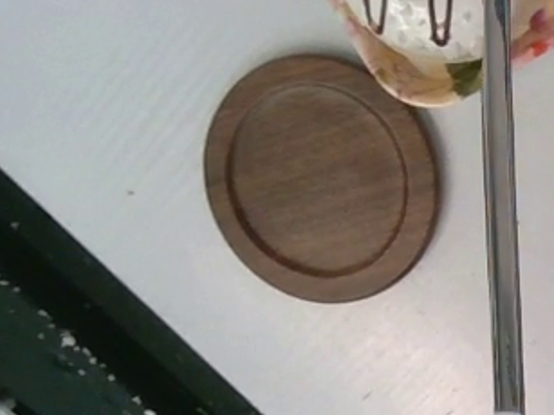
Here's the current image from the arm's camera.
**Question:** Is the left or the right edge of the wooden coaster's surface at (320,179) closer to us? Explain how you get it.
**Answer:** Normal (right, down, forward): x=-0.42, y=0.10, z=-0.90
Result: The right edge.

